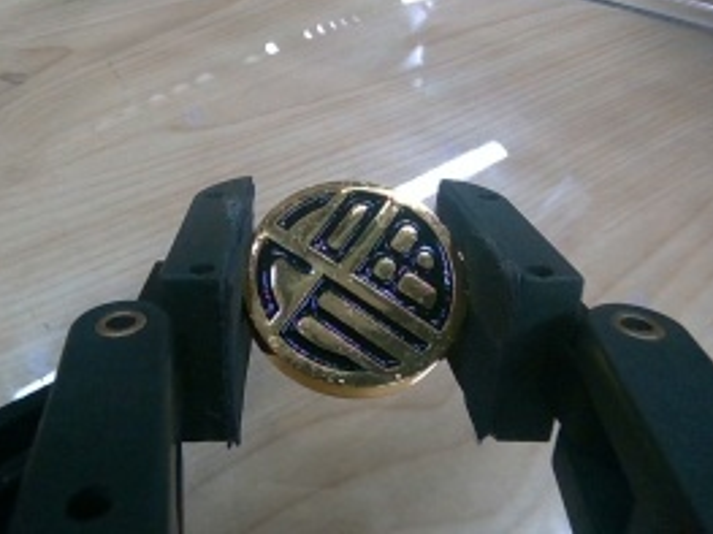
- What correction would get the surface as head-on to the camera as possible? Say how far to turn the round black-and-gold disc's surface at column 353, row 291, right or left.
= Turn it 1° right
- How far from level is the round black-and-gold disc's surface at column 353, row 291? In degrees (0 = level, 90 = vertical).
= 14°
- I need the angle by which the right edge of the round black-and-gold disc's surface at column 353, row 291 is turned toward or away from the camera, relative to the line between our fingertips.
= 7° toward the camera
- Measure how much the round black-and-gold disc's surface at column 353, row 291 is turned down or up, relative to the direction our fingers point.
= 41° up
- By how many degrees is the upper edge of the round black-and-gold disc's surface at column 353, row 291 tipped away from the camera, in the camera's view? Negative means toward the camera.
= 15
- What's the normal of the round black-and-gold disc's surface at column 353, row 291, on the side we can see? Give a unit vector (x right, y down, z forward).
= [-0.01, -0.30, -0.95]
